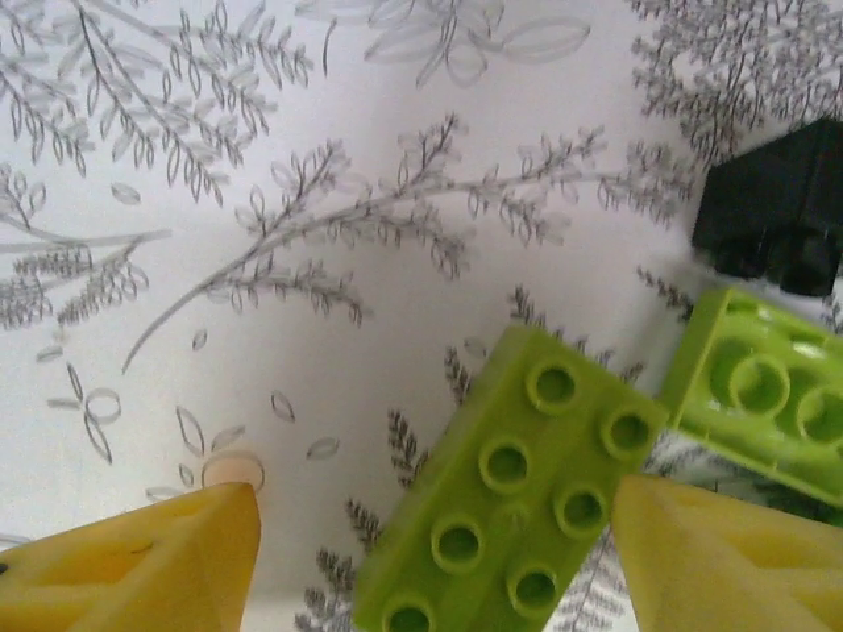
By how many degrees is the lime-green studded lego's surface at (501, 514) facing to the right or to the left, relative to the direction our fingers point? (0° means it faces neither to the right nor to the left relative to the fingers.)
to the right by 3°
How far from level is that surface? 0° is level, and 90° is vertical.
3°
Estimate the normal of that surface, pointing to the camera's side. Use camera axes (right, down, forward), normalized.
[0.02, 0.00, -1.00]
